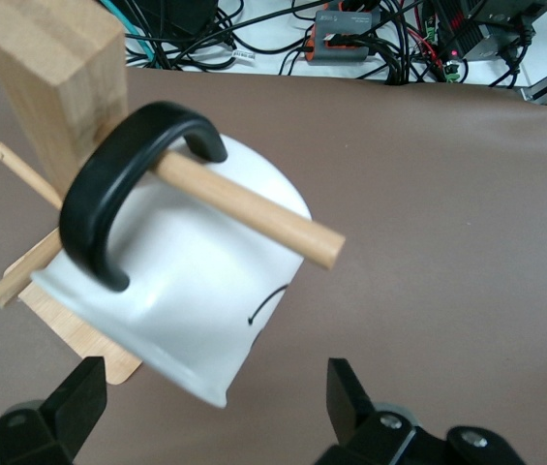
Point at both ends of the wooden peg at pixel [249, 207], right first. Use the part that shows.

[339, 255] and [159, 159]

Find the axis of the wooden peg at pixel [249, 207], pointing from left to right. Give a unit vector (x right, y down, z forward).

[0.86, 0.47, -0.18]

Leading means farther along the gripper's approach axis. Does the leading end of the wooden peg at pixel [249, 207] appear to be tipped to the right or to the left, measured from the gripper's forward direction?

Left.

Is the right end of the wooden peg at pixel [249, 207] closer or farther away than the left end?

Closer.

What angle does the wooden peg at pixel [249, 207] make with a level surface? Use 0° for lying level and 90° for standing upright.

18°.

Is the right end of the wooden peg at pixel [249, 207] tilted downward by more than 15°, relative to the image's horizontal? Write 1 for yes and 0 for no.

1

